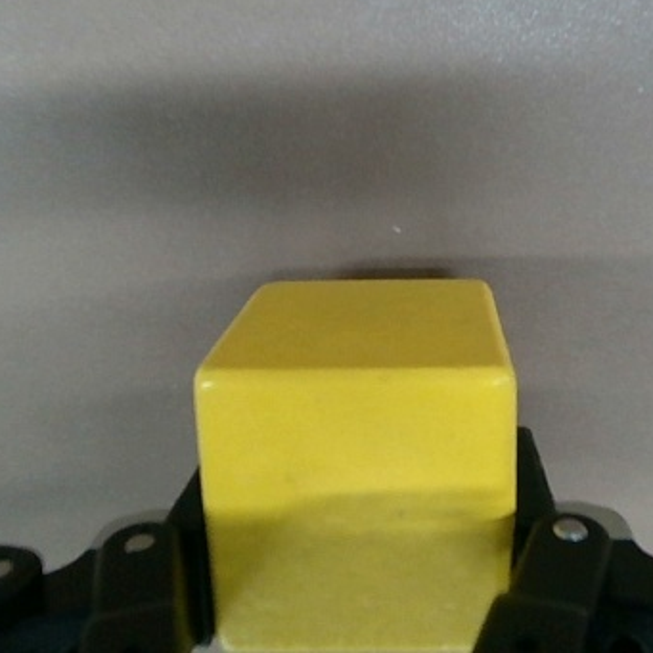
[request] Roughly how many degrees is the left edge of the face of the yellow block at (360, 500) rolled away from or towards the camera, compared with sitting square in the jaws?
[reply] 1 degree away
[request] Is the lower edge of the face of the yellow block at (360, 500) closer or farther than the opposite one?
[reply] Farther
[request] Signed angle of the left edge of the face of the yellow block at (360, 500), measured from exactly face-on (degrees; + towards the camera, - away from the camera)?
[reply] -5
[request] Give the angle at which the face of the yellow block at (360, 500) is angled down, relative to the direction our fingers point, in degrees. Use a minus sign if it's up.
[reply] 2
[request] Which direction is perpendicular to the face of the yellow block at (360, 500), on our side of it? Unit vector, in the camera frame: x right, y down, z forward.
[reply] (-0.13, 0.31, -0.94)
